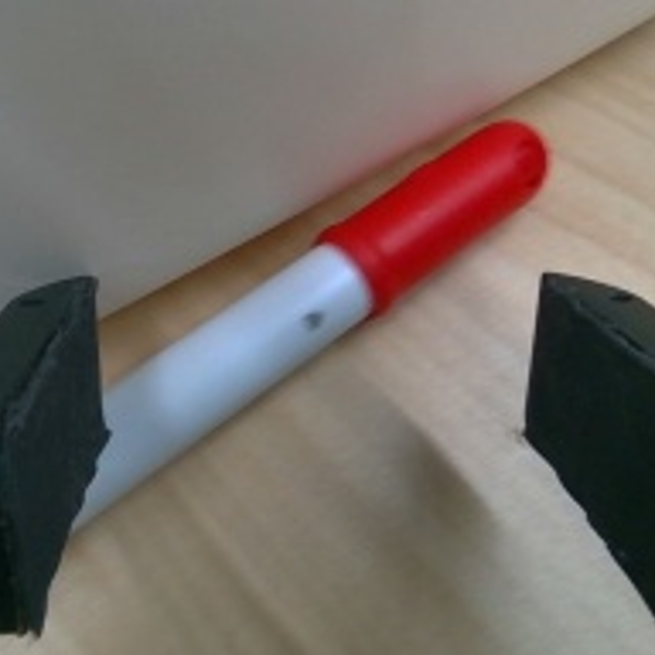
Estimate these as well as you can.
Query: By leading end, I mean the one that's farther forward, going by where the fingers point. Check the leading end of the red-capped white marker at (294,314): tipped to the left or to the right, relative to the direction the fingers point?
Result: Right.
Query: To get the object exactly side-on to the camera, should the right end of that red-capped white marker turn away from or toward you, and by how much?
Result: Turn it 17° toward me.
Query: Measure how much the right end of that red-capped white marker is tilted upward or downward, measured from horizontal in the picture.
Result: 37° up.
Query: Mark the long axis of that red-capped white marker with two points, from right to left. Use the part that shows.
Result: (536,134) and (55,492)
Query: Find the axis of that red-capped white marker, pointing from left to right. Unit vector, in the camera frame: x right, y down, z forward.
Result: x=0.76, y=-0.58, z=0.27
